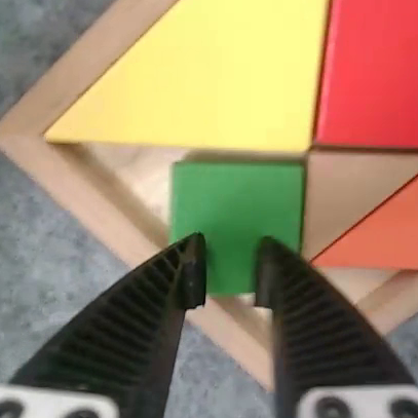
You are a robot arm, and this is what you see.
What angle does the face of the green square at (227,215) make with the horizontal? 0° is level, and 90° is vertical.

12 deg

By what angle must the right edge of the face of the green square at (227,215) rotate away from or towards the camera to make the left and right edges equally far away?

turn it away from the camera by 2 deg

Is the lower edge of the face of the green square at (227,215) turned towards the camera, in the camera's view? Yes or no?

no

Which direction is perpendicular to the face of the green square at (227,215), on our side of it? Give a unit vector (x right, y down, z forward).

x=-0.08, y=0.20, z=-0.98

